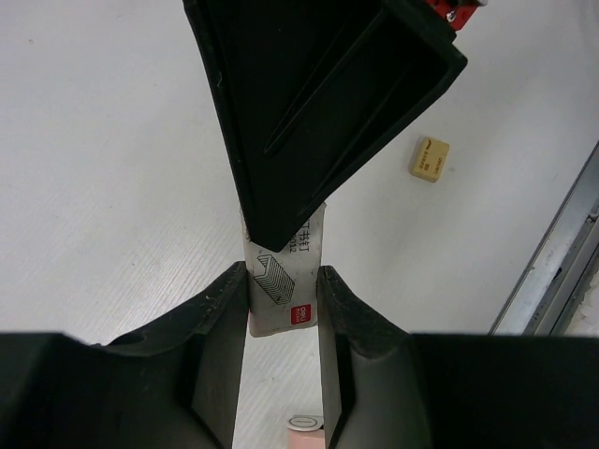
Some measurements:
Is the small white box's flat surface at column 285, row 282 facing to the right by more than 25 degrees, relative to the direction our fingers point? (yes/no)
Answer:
No.
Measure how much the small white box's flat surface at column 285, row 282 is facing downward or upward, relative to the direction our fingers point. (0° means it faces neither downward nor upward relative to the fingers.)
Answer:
29 degrees upward.
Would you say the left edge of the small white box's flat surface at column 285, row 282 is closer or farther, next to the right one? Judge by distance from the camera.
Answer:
Closer.
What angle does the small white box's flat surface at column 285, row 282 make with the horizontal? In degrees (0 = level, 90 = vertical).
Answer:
35 degrees.
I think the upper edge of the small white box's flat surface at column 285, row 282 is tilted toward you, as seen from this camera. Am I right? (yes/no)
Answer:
Yes.
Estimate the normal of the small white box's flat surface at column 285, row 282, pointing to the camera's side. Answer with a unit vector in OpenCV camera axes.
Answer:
x=0.24, y=0.35, z=-0.90
